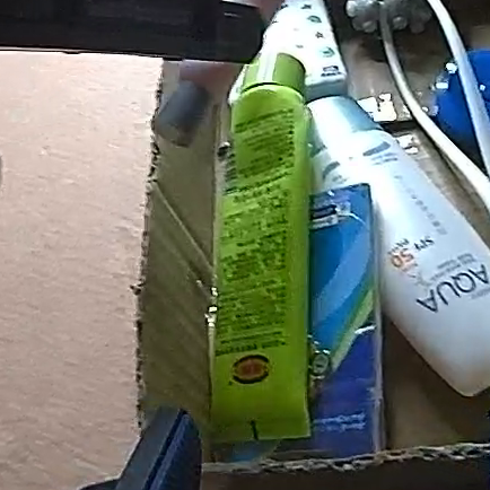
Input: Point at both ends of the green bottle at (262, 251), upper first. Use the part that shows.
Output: (274, 53) and (255, 448)
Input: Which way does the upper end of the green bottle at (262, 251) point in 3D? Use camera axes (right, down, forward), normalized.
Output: (0.06, -0.94, 0.34)
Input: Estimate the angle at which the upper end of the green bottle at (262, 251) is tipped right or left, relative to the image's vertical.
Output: 3 degrees right
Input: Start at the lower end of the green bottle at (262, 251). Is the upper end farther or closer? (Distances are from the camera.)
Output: Farther
